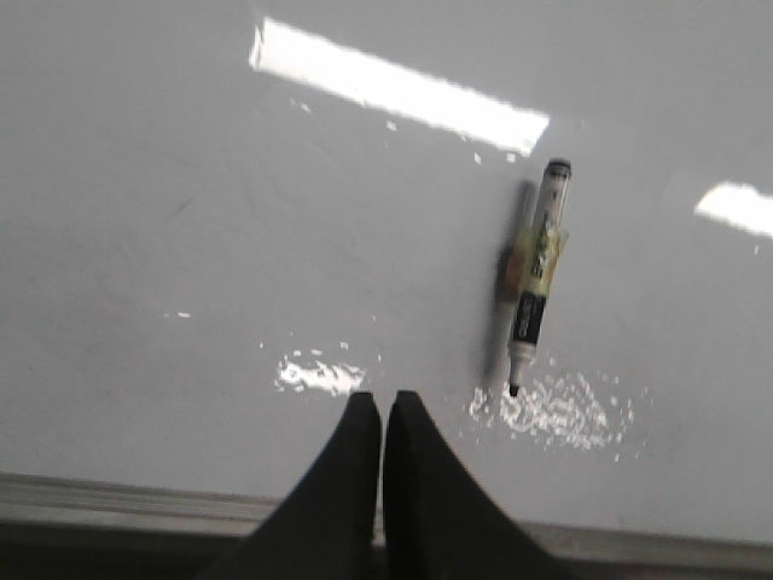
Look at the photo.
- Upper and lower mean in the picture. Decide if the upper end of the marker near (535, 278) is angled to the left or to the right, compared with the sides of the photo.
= to the right
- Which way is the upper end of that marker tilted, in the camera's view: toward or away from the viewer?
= away from the viewer
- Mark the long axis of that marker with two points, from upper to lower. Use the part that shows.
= (558, 159) and (513, 396)
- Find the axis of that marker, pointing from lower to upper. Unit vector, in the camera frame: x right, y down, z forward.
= x=0.23, y=-0.96, z=0.15
